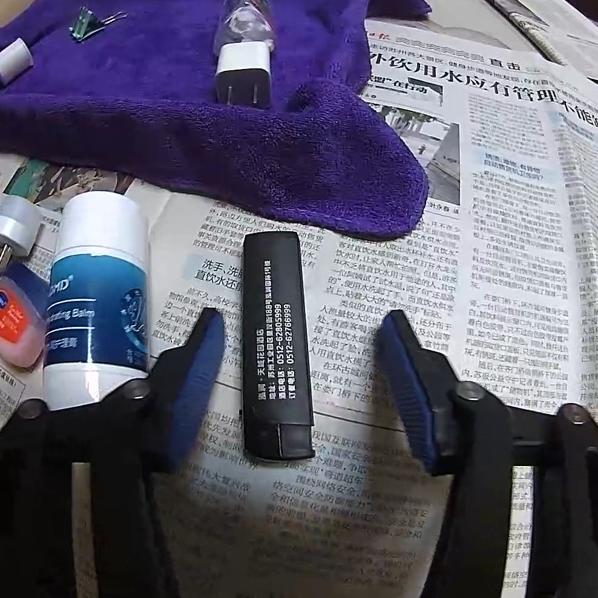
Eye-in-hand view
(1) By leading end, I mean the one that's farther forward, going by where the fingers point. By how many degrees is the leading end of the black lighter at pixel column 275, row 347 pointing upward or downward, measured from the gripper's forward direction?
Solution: up by 41°
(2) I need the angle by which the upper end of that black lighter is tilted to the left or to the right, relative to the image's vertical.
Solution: left by 2°
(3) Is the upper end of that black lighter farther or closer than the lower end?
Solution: farther
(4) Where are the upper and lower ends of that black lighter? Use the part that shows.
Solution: column 272, row 230 and column 280, row 462
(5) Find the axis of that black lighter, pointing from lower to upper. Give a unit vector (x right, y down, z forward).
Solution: x=-0.06, y=-0.92, z=0.38
